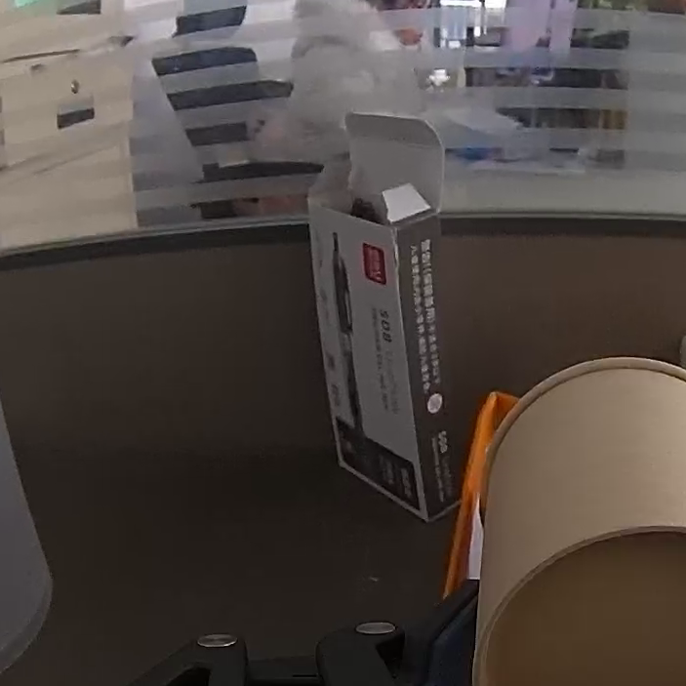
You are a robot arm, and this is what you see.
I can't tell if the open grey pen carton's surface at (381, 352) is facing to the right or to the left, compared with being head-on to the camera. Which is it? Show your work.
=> Normal (right, down, forward): [-0.81, 0.33, -0.48]
Result: left
